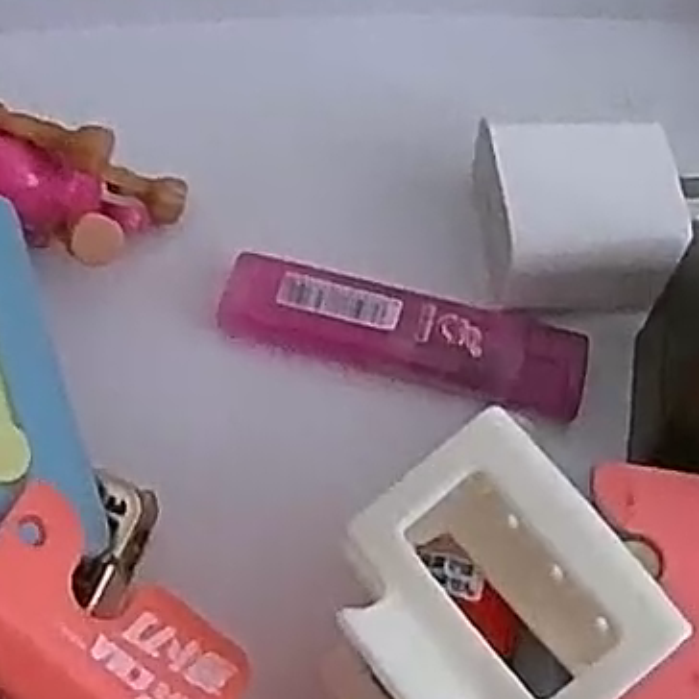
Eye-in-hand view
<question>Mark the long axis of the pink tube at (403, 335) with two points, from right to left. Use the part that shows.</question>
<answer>(587, 384) and (219, 288)</answer>
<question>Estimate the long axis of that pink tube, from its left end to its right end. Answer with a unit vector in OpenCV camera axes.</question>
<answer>x=0.96, y=0.25, z=-0.11</answer>
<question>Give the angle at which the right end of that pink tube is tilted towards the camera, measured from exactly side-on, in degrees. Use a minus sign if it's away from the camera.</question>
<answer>4</answer>
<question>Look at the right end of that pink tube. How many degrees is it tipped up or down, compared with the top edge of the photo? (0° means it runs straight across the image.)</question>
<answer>15 degrees down.</answer>
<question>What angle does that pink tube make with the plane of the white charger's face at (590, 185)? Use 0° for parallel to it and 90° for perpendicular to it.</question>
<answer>1 degree.</answer>
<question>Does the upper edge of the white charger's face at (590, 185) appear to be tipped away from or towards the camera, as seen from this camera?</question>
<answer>Away from the camera.</answer>
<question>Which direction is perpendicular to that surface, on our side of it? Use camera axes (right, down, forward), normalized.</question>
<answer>x=0.05, y=-0.49, z=-0.87</answer>
